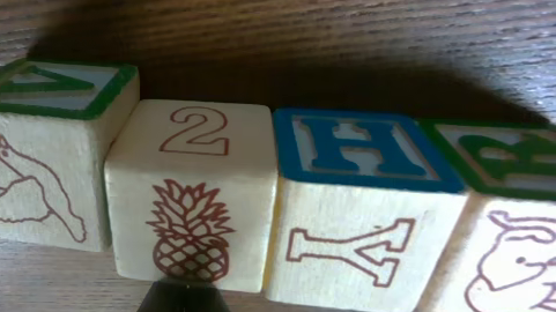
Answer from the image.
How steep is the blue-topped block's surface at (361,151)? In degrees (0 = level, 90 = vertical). 86 degrees
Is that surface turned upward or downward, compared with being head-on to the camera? up
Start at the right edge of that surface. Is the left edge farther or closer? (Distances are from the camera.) closer
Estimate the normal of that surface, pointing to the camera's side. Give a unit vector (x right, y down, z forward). (0.14, -0.82, -0.56)
